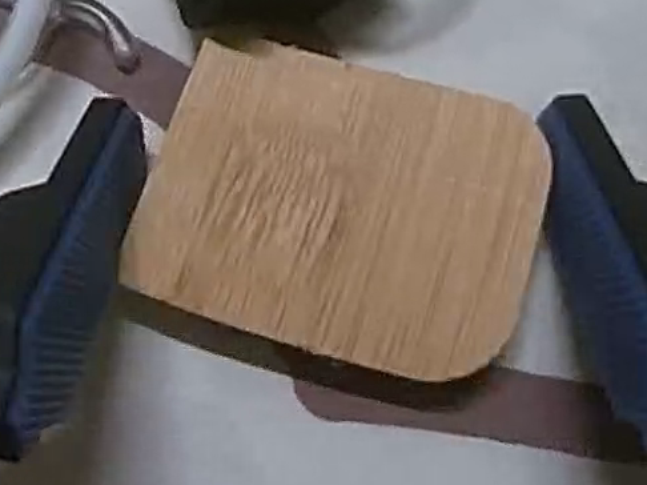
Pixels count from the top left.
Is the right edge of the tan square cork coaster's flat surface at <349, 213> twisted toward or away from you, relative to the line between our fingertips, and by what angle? Toward me by 2 deg.
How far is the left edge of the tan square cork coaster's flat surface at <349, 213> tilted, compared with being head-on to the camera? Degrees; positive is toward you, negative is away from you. 0
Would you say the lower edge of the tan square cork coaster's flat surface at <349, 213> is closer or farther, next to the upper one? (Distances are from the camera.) Closer.
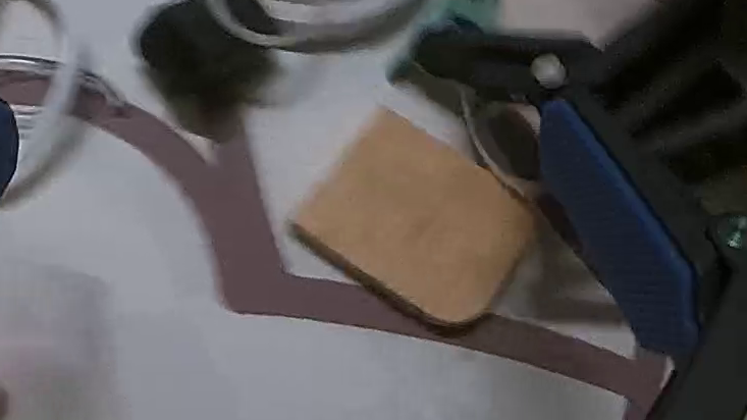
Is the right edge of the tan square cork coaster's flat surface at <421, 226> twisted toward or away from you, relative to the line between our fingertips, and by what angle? Toward me by 1 deg.
